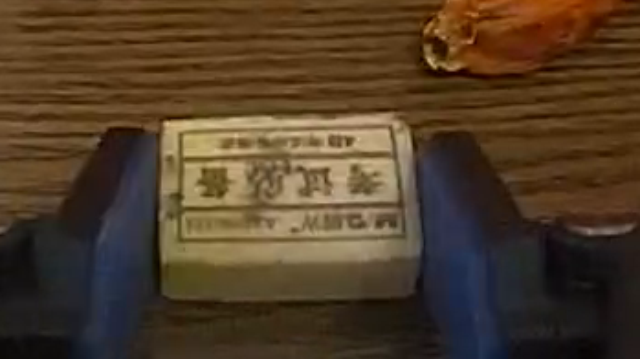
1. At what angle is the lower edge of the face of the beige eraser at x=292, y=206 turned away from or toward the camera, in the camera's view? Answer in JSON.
{"direction": "toward", "degrees": 29}
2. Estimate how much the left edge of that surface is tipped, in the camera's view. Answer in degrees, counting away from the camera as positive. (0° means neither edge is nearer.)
3
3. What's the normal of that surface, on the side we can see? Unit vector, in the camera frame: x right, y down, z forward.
[-0.04, -0.50, -0.86]
